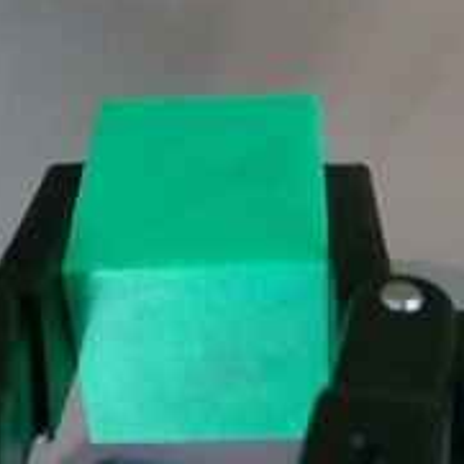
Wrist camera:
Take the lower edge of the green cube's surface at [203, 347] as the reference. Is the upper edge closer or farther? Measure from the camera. Closer
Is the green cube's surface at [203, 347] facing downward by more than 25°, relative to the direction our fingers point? No
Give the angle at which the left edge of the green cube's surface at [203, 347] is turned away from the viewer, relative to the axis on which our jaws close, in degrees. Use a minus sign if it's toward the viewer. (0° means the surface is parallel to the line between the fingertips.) 2
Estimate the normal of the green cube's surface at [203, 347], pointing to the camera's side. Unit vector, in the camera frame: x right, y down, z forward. [-0.06, 0.70, -0.72]
